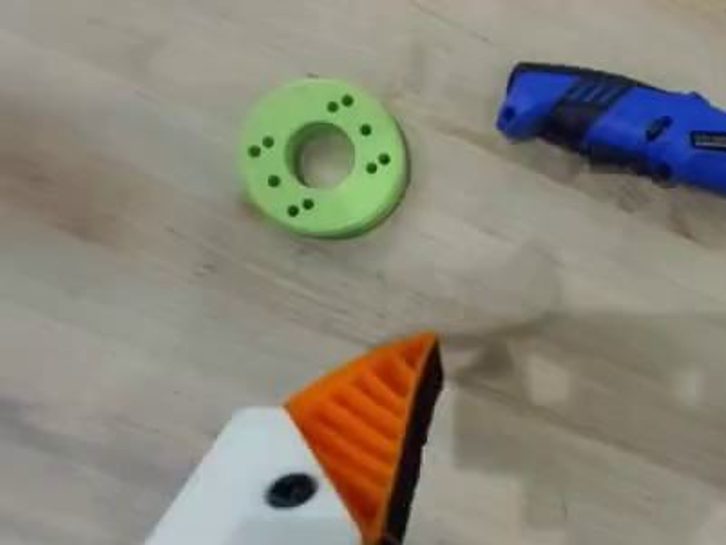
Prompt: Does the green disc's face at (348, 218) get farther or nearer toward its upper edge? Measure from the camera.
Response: Farther

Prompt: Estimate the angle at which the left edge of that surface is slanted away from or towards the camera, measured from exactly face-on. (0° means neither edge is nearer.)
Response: 12° away

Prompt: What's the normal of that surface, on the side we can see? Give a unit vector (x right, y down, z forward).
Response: [-0.19, -0.10, -0.98]

